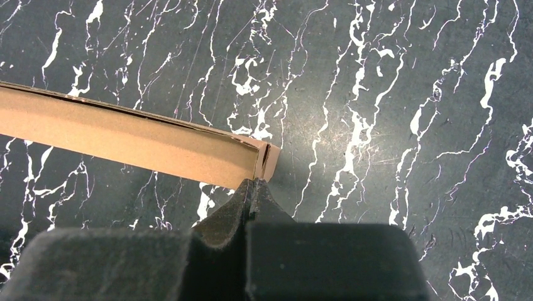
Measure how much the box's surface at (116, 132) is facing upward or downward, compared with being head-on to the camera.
7° downward
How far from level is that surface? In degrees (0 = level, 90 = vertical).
10°
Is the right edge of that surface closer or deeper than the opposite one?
closer
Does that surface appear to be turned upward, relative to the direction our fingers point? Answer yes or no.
yes
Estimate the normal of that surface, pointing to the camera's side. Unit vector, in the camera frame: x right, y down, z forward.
(-0.10, 0.16, -0.98)
